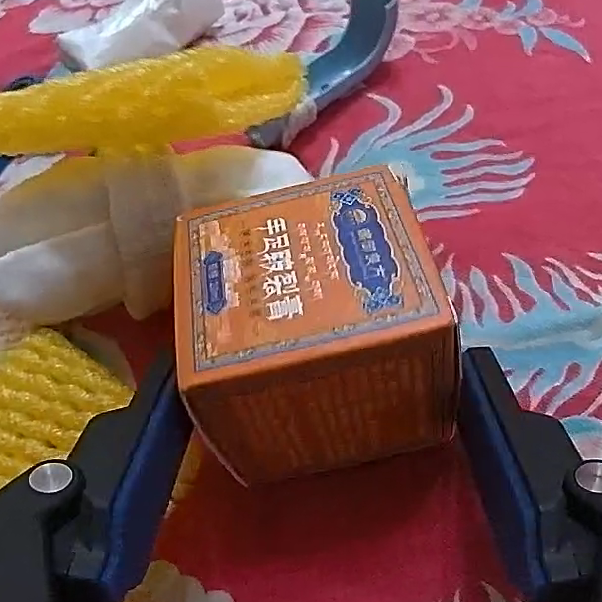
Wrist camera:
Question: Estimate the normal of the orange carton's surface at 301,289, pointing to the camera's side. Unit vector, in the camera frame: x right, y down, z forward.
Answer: x=-0.13, y=-0.60, z=-0.79

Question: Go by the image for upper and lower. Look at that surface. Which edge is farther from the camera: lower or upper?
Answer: The upper edge

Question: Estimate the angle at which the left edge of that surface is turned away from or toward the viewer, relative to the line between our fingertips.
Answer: Away from the viewer by 6 degrees

